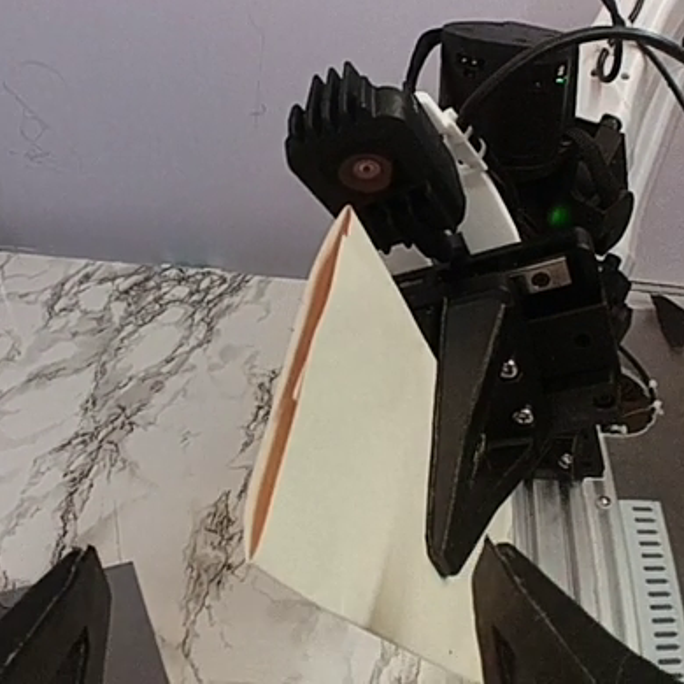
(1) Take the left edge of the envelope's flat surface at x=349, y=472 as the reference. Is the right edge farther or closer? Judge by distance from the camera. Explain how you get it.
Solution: Normal (right, down, forward): (0.85, -0.13, -0.51)
Result: Farther
